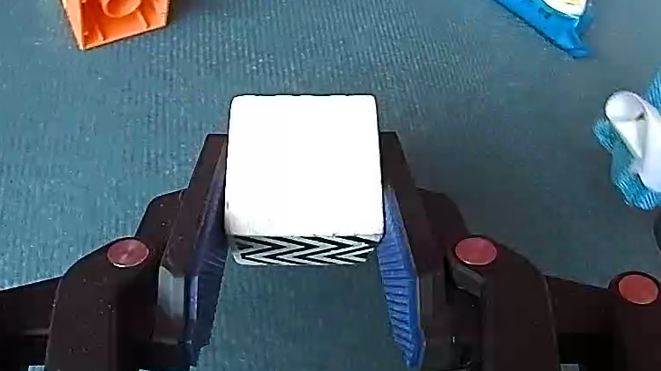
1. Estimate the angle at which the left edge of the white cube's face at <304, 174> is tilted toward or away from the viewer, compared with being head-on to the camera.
1° toward the viewer
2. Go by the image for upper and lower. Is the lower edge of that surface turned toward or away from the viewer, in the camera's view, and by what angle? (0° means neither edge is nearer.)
17° toward the viewer
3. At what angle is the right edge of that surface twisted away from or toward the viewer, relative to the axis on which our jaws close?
1° away from the viewer
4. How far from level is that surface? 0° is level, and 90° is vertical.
16°
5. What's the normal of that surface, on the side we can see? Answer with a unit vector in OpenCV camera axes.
x=0.07, y=-0.28, z=-0.96
